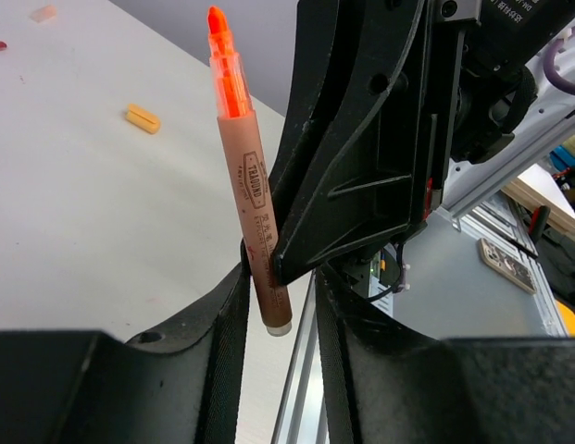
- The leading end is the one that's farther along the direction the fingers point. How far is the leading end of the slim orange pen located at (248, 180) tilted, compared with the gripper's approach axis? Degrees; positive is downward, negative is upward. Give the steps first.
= Ends: upper (216, 6); lower (277, 336)
Axis, lower to upper (right, down, forward): [-0.12, -0.88, -0.45]
Fingers: [-0.01, -0.77, 0.64]
Result: -67
